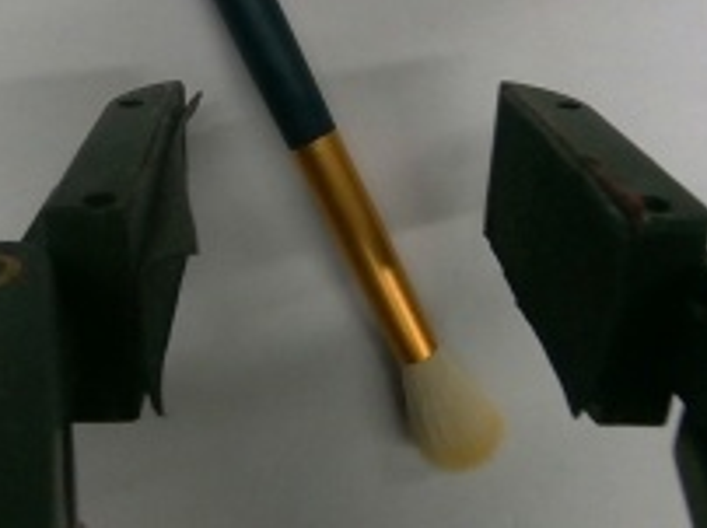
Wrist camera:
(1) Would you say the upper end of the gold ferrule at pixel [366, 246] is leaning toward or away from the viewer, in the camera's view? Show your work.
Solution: Ends: upper [313, 141]; lower [423, 359]
Axis, lower to upper (right, down, forward): [-0.43, -0.86, -0.28]
Result: Toward the viewer
